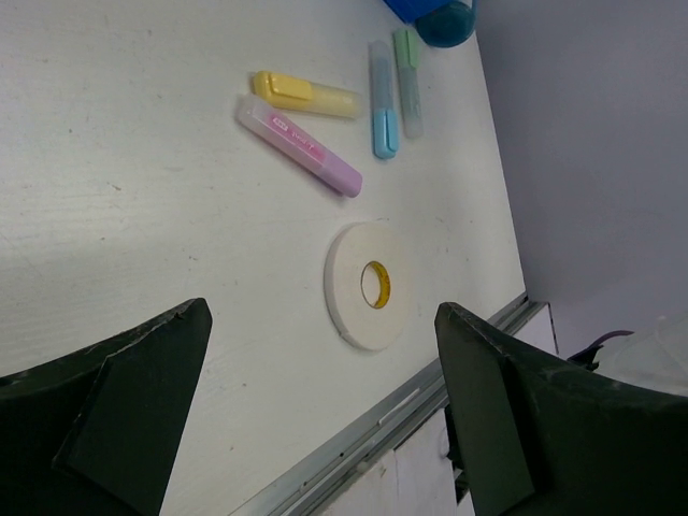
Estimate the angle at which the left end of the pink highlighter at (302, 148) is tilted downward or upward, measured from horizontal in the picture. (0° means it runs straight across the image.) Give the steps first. Ends: left (239, 103); right (360, 191)
Result: 36° up.
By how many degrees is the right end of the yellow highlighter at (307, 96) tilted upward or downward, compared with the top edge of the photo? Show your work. Ends: right (361, 107); left (252, 85)
Result: 12° down.
